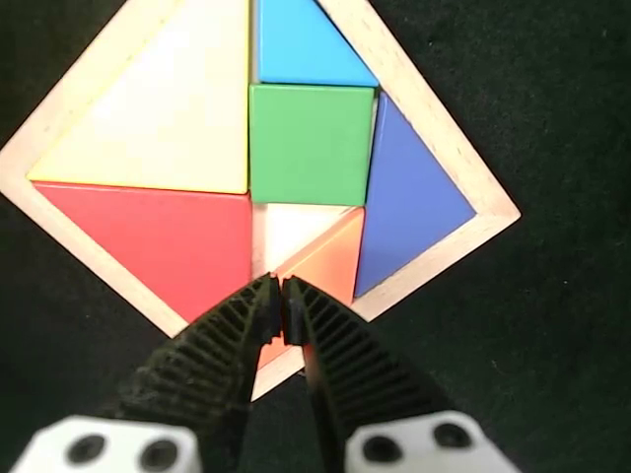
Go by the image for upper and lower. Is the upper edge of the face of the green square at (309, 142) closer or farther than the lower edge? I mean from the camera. closer
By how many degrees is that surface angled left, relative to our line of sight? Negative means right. 4
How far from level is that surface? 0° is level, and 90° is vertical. 6°
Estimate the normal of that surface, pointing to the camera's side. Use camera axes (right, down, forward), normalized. x=-0.06, y=0.37, z=-0.93
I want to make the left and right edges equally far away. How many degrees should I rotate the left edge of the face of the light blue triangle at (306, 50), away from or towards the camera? turn it towards the camera by 4°
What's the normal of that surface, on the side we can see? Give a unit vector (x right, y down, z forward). x=-0.05, y=0.37, z=-0.93
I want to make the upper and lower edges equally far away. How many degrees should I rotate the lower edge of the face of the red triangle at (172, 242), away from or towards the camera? turn it towards the camera by 26°
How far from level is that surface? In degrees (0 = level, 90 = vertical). 1°
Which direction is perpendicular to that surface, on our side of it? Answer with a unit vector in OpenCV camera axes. x=0.01, y=0.40, z=-0.92
